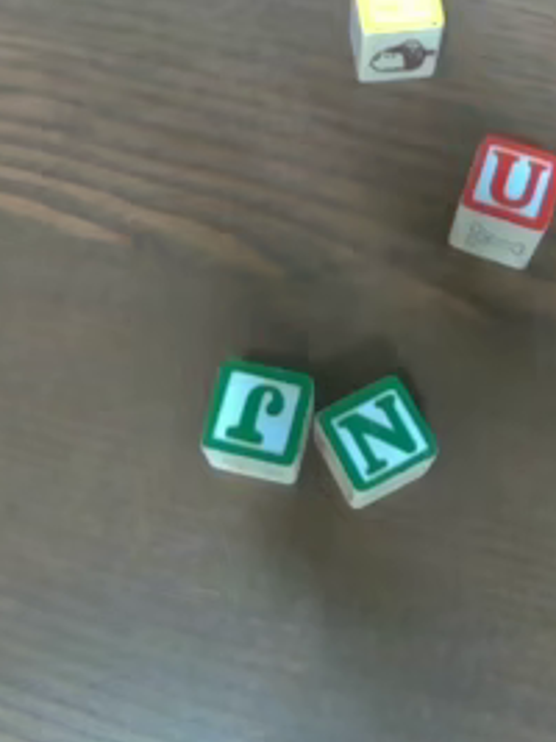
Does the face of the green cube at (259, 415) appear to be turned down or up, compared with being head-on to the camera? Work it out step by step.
Normal (right, down, forward): (-0.04, -0.29, -0.96)
Result: up
